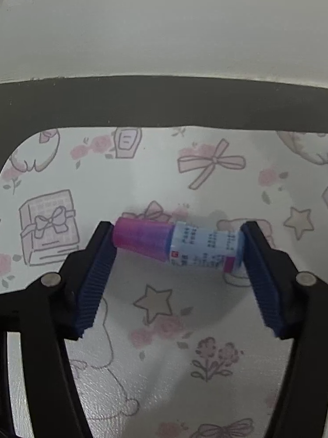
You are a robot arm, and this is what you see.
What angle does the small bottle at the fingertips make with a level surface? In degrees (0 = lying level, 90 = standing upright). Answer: 7 degrees
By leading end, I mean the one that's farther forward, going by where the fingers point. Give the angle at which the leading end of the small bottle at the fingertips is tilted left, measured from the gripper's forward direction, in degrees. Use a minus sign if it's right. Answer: 74
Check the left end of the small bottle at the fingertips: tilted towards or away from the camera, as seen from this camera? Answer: away from the camera
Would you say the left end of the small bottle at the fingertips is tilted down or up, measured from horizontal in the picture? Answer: up
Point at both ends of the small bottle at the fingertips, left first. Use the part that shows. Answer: 113,229 and 243,256
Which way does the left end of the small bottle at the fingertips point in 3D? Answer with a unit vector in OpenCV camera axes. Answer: x=-0.95, y=-0.19, z=0.24
